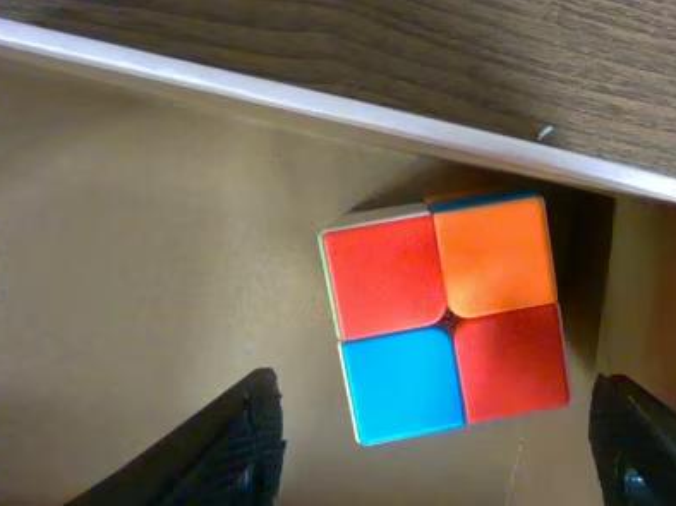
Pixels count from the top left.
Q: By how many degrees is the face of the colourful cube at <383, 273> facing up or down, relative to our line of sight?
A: Down by 11°
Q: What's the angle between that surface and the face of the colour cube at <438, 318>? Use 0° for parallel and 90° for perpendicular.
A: 0°
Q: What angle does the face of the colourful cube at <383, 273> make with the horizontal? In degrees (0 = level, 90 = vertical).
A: 2°
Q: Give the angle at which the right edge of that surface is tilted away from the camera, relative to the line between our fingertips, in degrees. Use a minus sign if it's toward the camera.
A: 2
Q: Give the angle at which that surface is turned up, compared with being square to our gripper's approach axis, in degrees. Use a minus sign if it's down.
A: 22
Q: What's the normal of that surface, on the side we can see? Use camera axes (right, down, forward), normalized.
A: (-0.16, 0.15, -0.98)
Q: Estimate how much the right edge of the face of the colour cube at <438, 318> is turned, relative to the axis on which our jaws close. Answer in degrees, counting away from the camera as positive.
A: 2
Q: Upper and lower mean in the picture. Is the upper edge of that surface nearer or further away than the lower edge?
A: Nearer
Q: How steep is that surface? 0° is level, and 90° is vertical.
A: 2°
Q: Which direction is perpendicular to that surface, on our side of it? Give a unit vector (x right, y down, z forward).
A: (-0.16, 0.15, -0.98)
